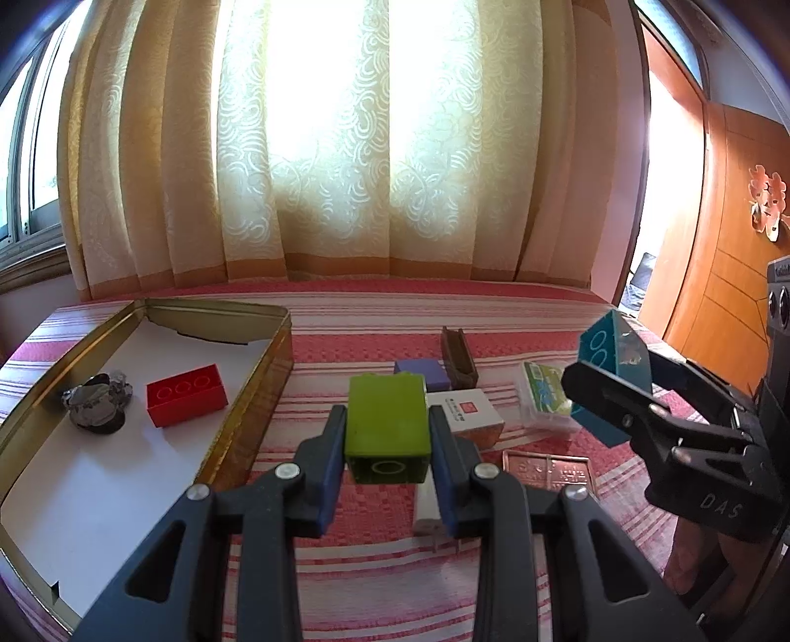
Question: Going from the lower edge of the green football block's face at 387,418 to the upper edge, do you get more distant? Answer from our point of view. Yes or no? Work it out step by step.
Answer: Normal (right, down, forward): x=0.02, y=-0.77, z=-0.63
Result: yes

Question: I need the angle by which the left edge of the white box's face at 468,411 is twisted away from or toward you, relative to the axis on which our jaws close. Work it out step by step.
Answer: Normal (right, down, forward): x=0.10, y=-0.88, z=-0.46
Line between the fingertips: x=1.00, y=0.01, z=0.04
Result: toward by 4°

